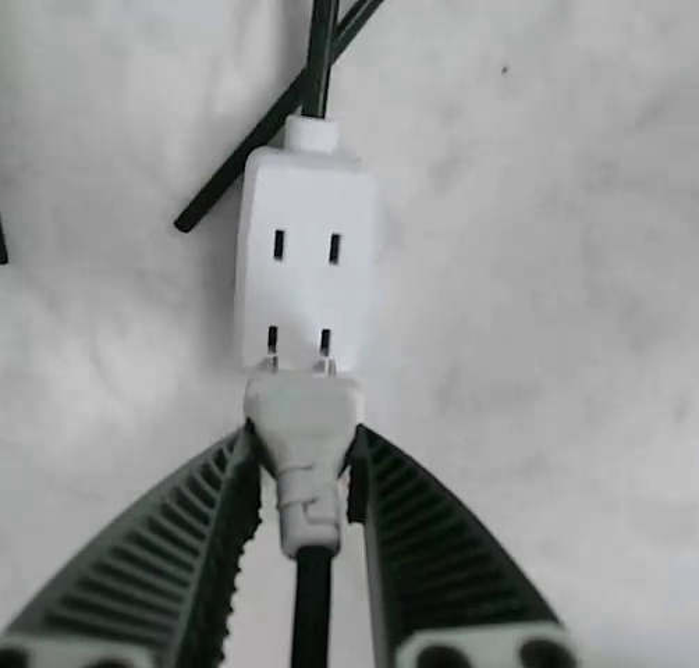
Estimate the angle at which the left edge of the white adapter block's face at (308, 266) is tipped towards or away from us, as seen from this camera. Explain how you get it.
Normal (right, down, forward): [0.16, 0.28, -0.94]
Result: 6 degrees towards

